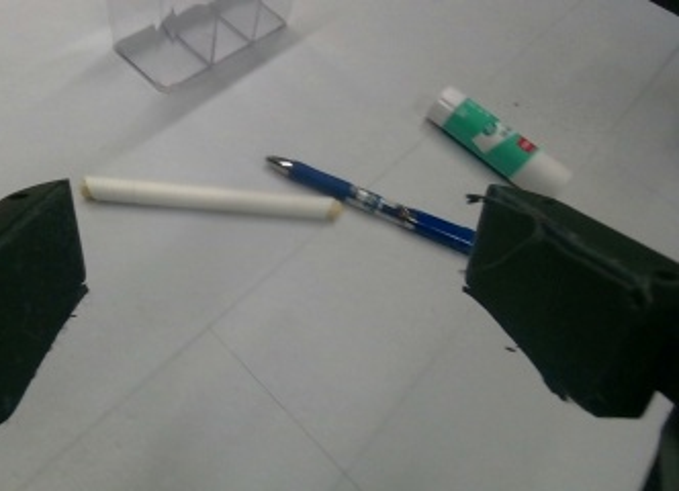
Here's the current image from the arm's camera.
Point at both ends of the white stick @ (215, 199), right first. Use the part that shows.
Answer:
(342, 211) and (83, 187)
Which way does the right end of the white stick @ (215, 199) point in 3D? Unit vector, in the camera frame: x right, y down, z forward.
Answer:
x=0.96, y=0.08, z=0.27
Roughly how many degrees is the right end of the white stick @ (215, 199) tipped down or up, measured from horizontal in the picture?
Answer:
5° down.
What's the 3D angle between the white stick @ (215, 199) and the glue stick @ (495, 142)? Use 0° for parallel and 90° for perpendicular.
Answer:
43°.
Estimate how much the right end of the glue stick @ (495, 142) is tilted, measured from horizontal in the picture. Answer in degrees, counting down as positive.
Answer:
37
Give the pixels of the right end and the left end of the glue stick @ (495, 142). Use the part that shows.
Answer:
(558, 190) and (436, 98)
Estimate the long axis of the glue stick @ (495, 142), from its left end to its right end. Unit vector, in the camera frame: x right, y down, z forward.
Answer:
x=0.73, y=0.68, z=-0.10
